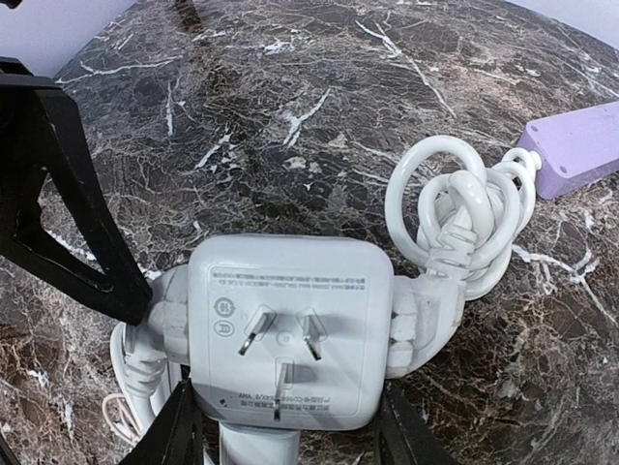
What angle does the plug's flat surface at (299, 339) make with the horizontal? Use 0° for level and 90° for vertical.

26 degrees

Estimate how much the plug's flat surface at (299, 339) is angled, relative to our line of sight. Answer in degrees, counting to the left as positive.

2

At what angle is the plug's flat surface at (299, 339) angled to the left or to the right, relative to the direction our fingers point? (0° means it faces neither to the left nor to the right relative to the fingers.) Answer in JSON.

{"direction": "left", "degrees": 2}

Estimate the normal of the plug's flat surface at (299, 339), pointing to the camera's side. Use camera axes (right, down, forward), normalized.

[-0.01, -0.01, -1.00]

